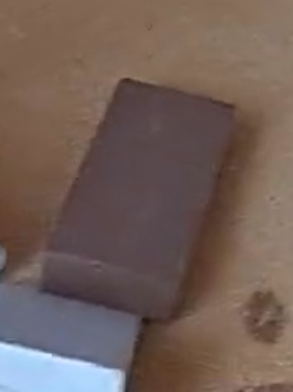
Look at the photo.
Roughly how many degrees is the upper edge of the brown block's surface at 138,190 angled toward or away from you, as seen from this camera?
43° away
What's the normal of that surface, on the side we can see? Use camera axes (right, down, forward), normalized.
(0.13, -0.67, -0.73)
